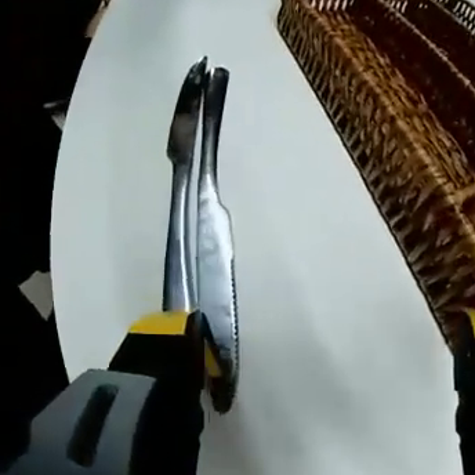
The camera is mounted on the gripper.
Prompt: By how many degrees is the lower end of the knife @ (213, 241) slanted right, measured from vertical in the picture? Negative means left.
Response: 4

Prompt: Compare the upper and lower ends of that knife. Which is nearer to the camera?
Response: lower

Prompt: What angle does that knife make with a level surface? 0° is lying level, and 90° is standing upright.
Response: 0 degrees

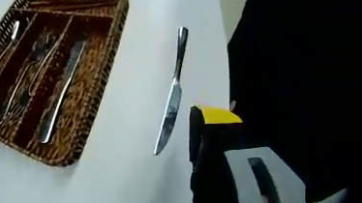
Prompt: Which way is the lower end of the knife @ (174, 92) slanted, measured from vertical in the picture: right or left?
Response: left

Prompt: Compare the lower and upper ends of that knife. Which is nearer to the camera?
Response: lower

